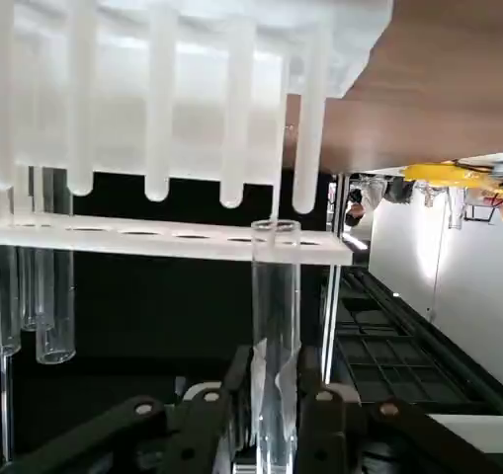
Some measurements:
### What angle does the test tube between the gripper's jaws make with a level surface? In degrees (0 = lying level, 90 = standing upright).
85°

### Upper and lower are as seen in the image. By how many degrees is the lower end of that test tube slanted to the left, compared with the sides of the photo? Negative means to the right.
1

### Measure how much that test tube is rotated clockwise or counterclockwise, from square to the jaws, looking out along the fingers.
Clockwise by 1°

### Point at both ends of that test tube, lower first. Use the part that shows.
<274, 473> and <277, 220>

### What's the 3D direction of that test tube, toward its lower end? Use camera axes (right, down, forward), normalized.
[-0.01, 1.00, 0.06]

